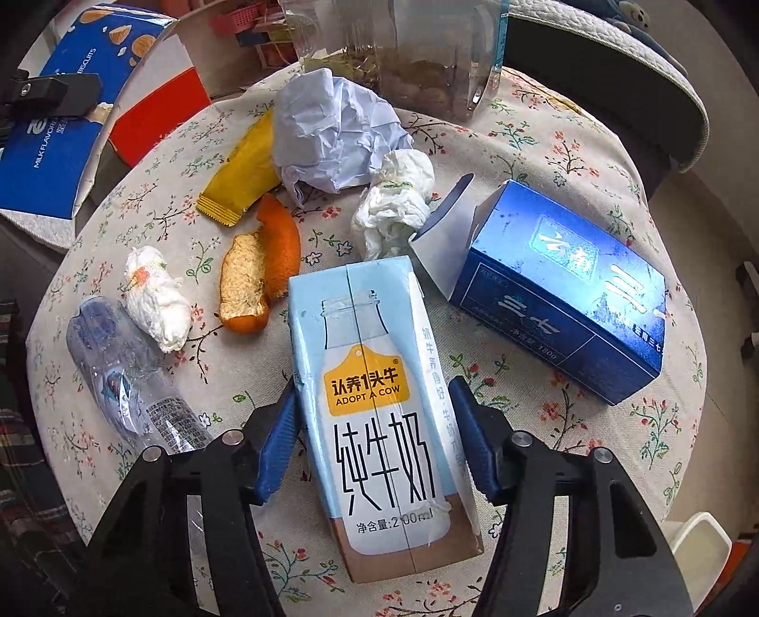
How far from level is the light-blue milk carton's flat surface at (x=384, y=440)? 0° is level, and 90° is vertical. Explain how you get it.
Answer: Normal (right, down, forward): (-0.04, -0.39, -0.92)
Up: (-0.07, -0.38, -0.92)
Result: 2 degrees
